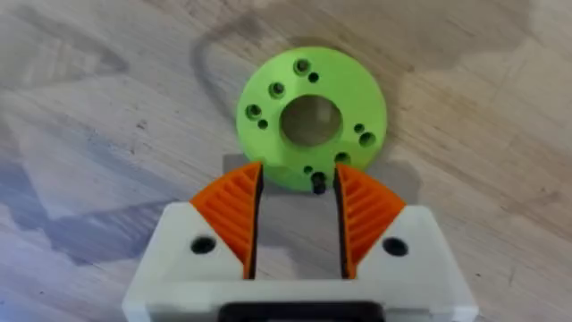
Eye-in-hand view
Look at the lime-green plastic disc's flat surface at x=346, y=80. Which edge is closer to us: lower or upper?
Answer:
upper
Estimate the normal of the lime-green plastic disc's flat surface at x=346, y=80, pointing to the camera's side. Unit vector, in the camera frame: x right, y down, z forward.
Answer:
[-0.05, 0.41, -0.91]
